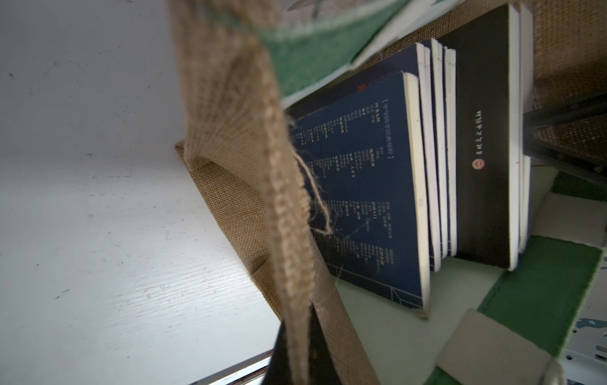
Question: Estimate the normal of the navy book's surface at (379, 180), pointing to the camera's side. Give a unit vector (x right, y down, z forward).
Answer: [-0.72, 0.26, -0.64]

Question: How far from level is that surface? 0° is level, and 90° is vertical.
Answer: 79 deg

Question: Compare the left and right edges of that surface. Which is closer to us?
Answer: right

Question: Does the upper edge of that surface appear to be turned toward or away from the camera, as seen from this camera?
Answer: toward

